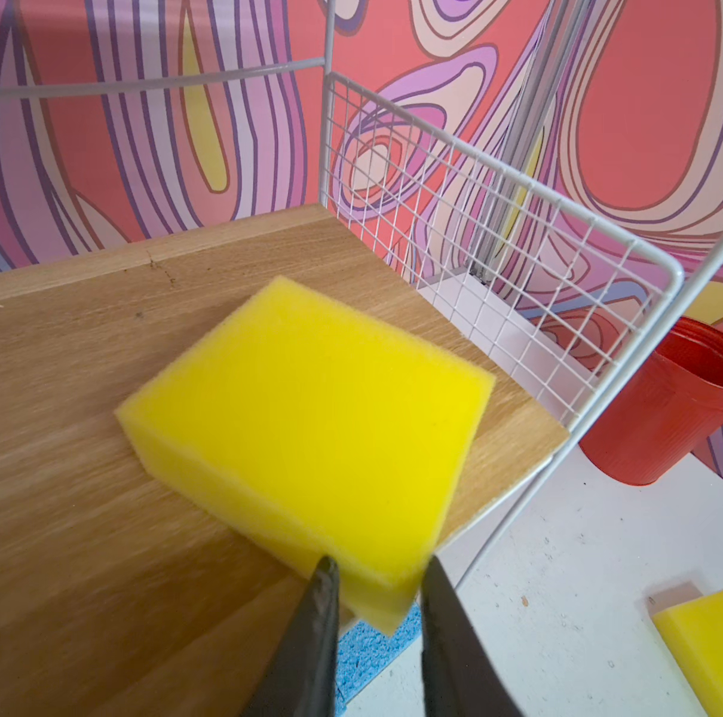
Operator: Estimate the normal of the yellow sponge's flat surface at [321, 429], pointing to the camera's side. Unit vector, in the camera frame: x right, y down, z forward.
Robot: (0.06, -0.68, -0.73)
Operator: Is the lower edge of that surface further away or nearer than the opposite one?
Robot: Nearer
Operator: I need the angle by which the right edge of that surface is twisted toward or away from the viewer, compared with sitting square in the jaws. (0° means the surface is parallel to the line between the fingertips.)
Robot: Away from the viewer by 5 degrees
